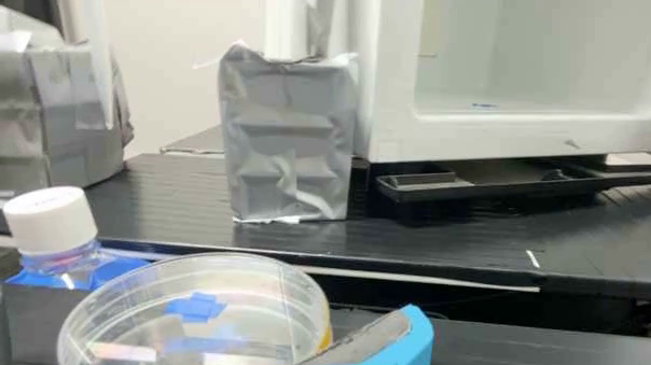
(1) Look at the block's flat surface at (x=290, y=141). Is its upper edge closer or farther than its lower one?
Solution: closer
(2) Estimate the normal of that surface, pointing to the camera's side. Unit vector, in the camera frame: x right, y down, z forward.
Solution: x=0.06, y=0.26, z=-0.96
